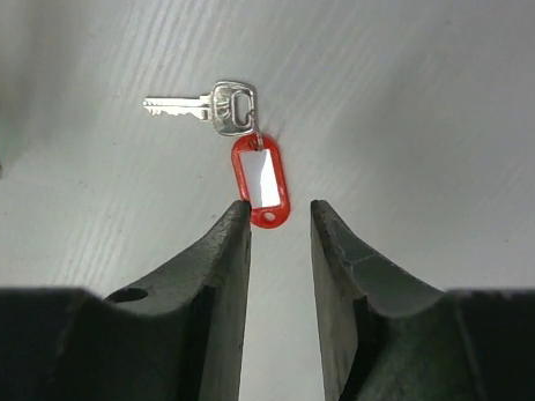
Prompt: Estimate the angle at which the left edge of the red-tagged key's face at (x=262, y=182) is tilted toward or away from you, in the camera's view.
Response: 14° away from me.

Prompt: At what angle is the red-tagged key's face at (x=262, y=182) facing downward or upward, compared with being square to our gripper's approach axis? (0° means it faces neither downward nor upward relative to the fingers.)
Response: 27° upward.

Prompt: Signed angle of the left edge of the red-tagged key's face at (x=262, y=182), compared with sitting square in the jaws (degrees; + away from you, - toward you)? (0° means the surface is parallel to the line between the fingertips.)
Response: 10

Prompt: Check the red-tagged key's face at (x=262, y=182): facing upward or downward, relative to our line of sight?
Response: Downward.

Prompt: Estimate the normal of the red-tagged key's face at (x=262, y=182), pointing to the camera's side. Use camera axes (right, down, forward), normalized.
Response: x=-0.20, y=0.48, z=-0.86

